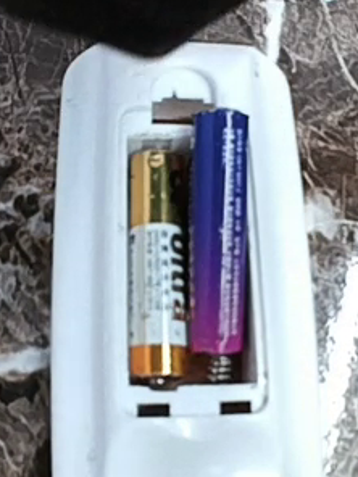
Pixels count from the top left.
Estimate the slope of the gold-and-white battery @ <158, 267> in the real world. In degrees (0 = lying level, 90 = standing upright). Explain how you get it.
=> Ends: lower <161, 384>; upper <155, 150>
Axis, upper to lower (right, down, forward): (0.03, 0.95, -0.32)
Up: (0.10, -0.34, -0.94)
Result: 1°.
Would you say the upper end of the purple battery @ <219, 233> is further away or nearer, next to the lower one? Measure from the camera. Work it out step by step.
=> Ends: upper <218, 110>; lower <218, 356>
Axis, lower to upper (right, down, forward): (0.01, -0.98, 0.18)
Result: Further away.
